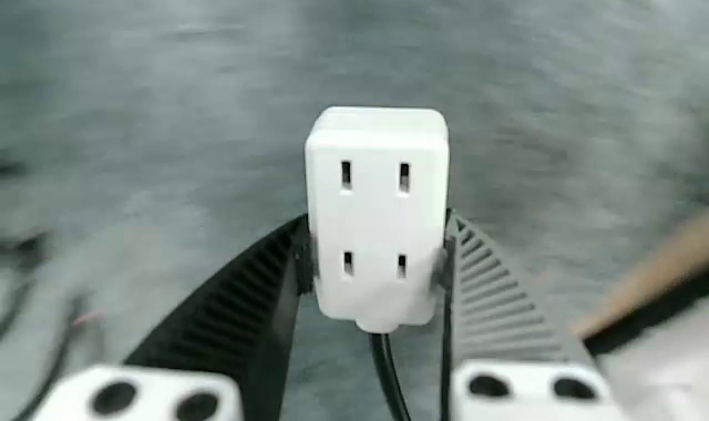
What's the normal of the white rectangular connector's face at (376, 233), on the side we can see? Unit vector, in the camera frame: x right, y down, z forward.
(-0.10, 0.56, -0.82)
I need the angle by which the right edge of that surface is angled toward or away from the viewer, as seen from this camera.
Toward the viewer by 5°.
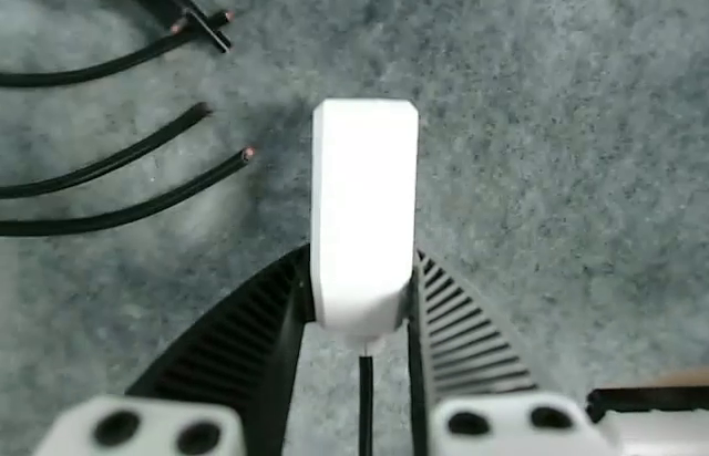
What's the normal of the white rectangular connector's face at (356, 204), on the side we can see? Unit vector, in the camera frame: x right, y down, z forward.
(-0.05, 0.33, -0.94)
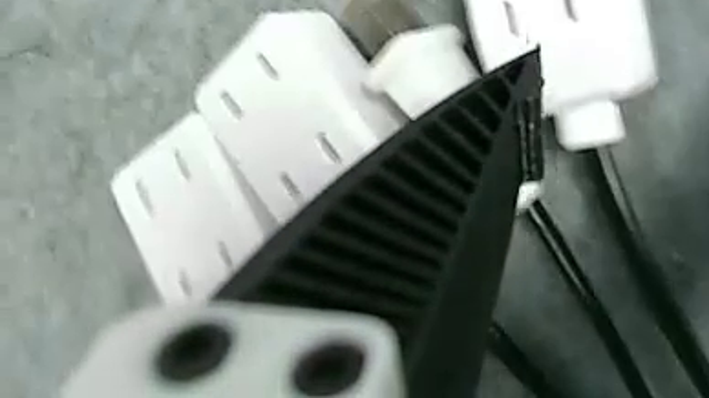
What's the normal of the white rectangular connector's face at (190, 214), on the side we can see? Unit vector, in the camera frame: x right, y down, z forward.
(-0.52, 0.19, -0.83)
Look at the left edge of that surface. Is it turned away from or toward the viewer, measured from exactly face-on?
Away from the viewer.
